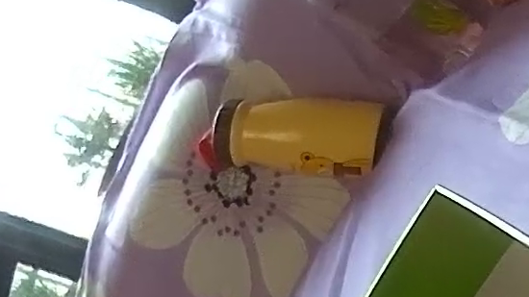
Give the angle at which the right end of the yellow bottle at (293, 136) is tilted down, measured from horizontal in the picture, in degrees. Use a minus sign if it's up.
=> 1
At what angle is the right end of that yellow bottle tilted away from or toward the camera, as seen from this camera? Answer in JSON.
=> {"direction": "toward", "degrees": 21}
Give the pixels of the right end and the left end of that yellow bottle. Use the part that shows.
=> (388, 140) and (197, 137)
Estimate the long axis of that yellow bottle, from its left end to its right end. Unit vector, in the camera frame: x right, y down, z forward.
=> [0.92, 0.05, -0.39]
